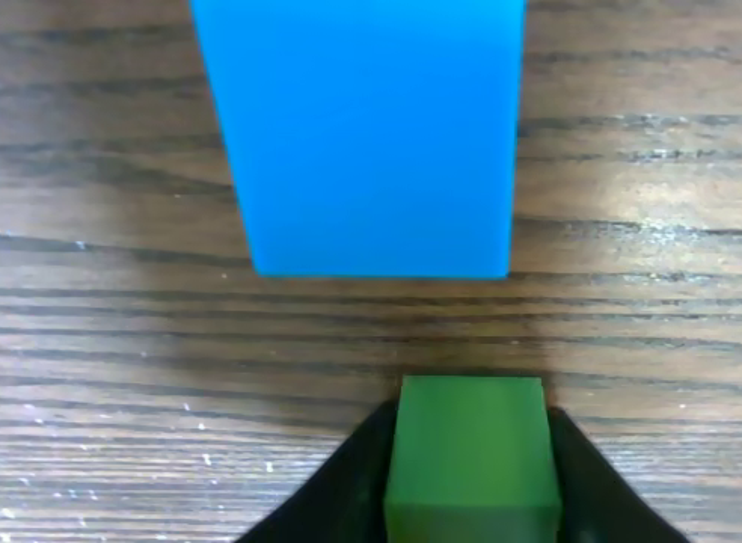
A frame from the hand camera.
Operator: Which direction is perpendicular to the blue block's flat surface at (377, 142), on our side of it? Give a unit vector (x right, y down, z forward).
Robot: x=-0.15, y=0.53, z=-0.83
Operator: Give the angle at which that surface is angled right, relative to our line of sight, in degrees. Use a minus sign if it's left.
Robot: -9
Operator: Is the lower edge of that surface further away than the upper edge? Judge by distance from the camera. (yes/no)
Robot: yes
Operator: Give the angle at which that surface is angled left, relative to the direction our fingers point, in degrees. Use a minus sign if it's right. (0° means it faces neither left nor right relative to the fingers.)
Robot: -2
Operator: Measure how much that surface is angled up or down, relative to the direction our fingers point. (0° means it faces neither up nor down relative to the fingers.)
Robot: 4 deg down
